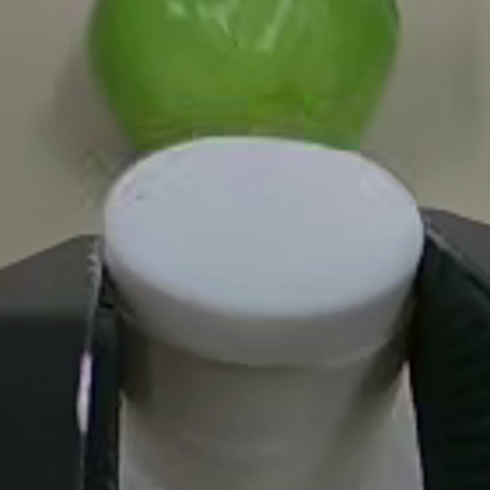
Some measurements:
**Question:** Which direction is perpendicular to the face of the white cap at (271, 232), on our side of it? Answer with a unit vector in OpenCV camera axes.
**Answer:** x=0.03, y=-0.75, z=-0.66

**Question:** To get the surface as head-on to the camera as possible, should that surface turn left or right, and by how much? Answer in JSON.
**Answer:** {"turn": "left", "degrees": 4}

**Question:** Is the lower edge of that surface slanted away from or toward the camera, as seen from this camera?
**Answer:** Toward

